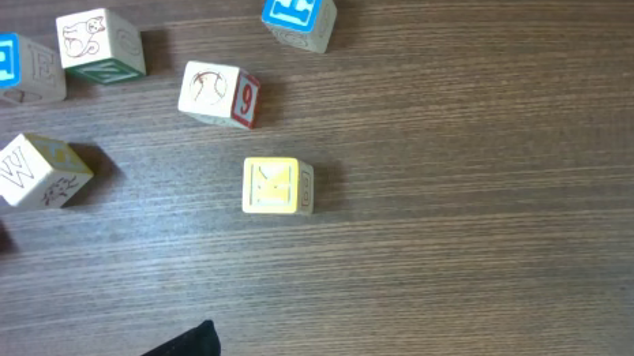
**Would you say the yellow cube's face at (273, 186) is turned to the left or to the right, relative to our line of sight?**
Left.

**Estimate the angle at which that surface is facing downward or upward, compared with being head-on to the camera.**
Up by 2°.

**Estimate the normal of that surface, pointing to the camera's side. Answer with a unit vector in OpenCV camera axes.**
[-0.28, -0.04, -0.96]

